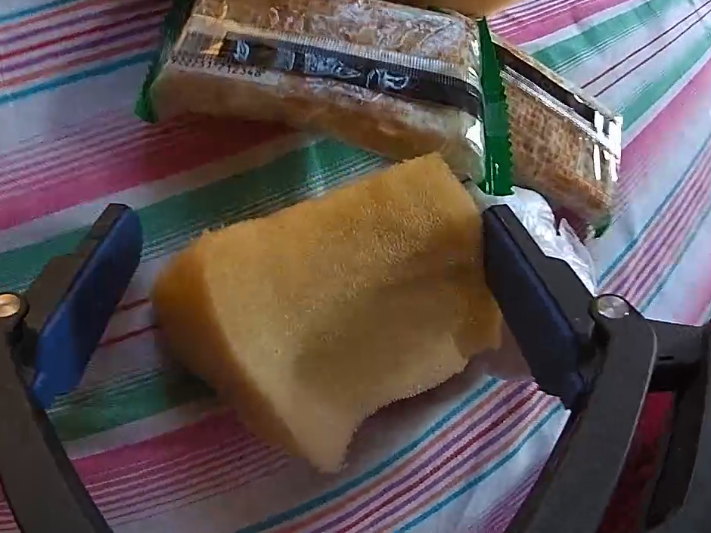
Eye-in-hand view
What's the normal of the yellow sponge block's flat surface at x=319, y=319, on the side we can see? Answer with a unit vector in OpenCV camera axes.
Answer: [0.61, -0.07, -0.79]
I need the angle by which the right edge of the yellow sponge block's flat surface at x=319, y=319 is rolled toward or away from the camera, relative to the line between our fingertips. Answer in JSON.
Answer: {"direction": "away", "degrees": 31}
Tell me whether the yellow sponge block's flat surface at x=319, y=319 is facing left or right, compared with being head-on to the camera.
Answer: right
